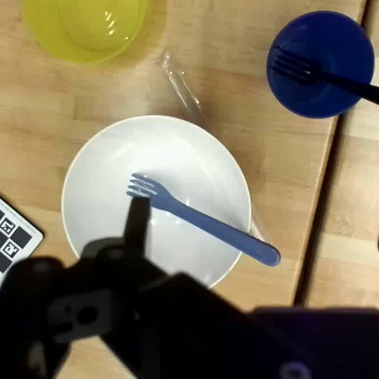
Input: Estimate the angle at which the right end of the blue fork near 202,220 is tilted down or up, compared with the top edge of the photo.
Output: down by 29°
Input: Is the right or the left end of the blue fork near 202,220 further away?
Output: the left end
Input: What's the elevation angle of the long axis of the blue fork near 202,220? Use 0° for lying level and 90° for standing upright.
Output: 30°
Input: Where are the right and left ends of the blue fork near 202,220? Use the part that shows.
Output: 279,262 and 129,180
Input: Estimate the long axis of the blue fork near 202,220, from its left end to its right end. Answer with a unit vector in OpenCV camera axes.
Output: x=0.77, y=0.39, z=-0.51
